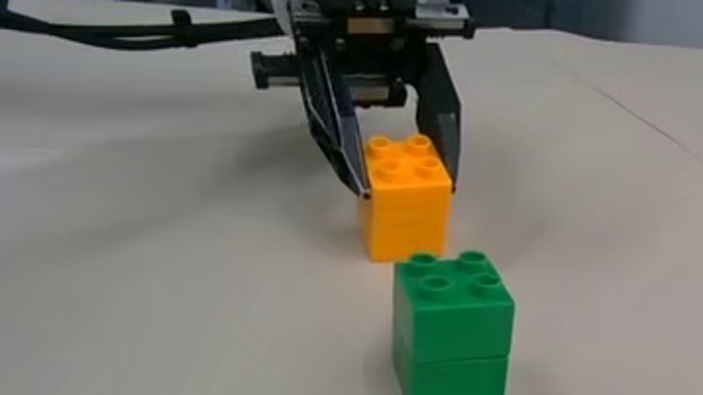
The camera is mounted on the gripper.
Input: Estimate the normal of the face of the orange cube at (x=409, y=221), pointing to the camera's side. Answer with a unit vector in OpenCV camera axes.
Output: x=0.19, y=0.49, z=-0.85
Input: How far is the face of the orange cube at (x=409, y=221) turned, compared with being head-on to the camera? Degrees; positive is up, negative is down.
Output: -32
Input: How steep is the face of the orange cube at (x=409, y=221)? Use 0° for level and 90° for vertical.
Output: 84°
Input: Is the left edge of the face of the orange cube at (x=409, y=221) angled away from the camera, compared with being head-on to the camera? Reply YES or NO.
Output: NO
